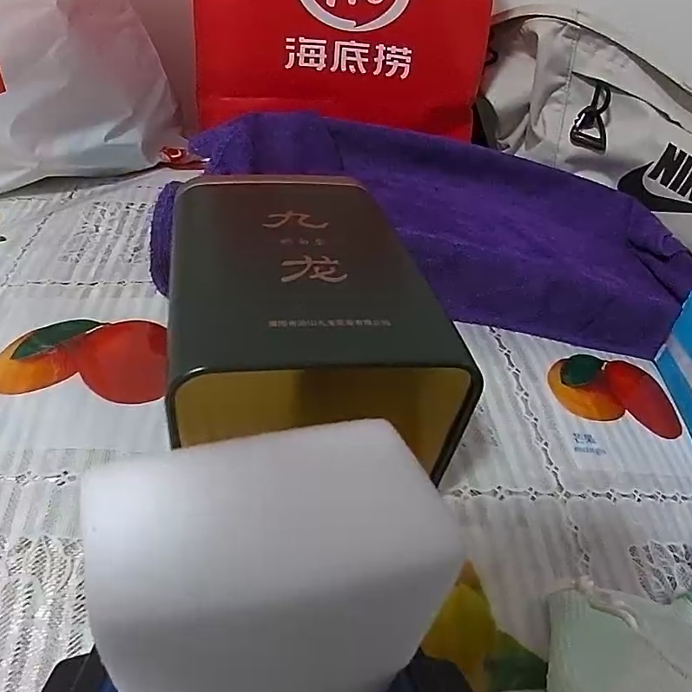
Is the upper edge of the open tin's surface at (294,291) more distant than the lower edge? yes
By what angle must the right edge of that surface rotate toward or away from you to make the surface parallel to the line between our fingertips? 0 degrees
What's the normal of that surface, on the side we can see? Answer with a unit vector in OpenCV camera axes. (0.14, -0.77, -0.63)
